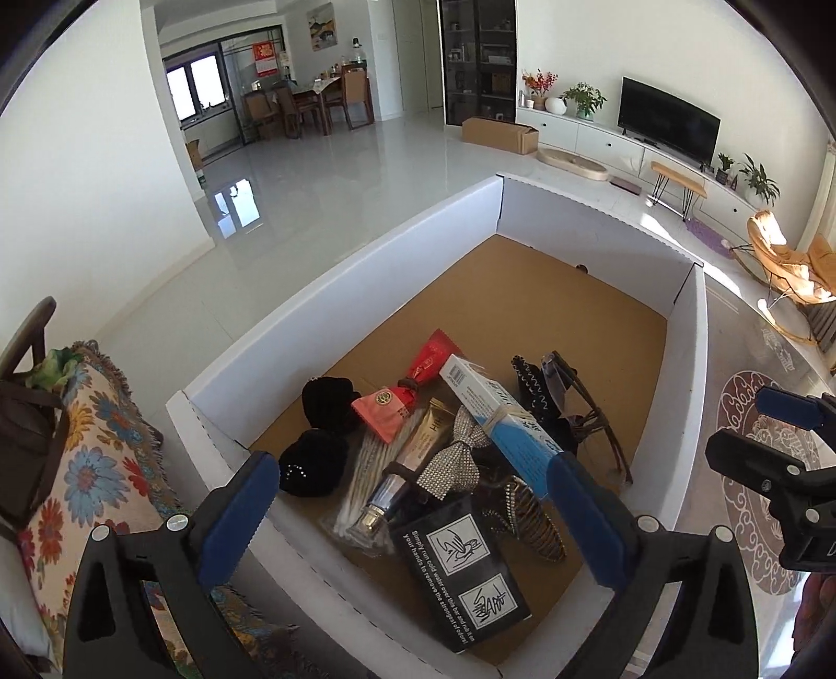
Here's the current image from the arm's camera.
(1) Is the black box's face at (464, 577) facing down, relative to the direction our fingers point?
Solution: No
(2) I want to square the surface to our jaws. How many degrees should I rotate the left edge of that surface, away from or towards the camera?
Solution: Turn it away from the camera by 2 degrees
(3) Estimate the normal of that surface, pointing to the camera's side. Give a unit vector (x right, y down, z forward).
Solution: [0.07, -0.47, -0.88]
